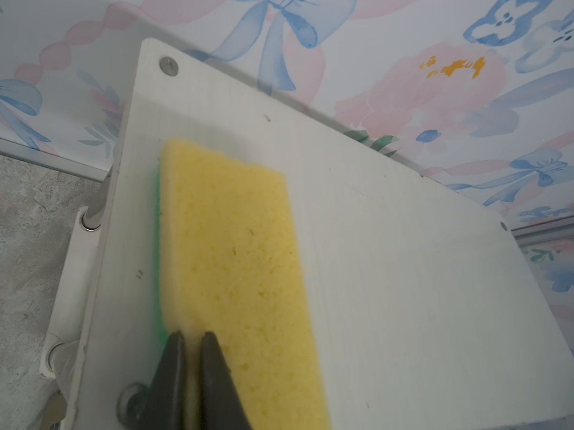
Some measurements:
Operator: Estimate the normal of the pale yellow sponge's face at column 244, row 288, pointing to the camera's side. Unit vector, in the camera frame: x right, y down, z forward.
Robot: [0.70, -0.33, -0.63]
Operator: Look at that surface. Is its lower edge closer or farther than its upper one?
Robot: closer
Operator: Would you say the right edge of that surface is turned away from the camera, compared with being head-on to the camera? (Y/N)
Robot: Y
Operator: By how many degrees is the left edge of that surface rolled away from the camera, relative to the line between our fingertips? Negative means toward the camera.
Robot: -27
